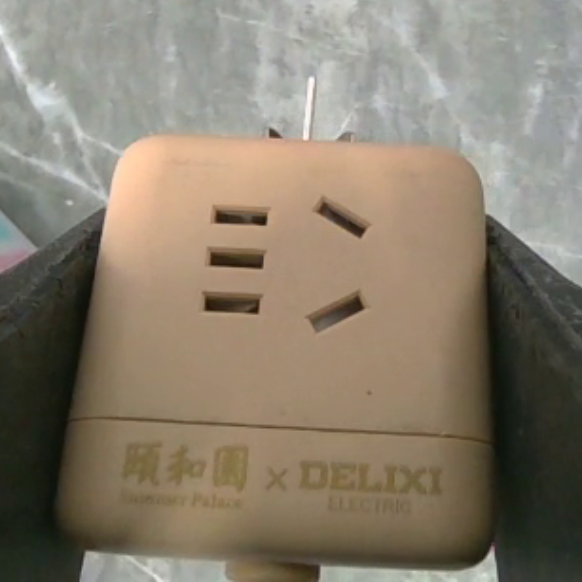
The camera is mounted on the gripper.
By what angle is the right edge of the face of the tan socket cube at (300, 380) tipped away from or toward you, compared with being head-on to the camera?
Toward me by 1°
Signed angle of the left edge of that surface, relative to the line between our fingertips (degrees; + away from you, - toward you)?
-1
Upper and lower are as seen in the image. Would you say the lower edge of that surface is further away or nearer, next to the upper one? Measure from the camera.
Nearer
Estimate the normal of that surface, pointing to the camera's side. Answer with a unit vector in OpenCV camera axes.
(-0.03, -0.33, -0.94)
